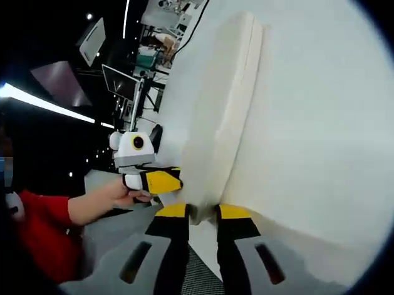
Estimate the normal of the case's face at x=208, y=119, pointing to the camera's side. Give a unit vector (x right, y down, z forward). [-0.85, -0.11, -0.52]
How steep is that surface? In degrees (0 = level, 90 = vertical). 4°
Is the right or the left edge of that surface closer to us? right
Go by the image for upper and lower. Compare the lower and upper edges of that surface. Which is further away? upper
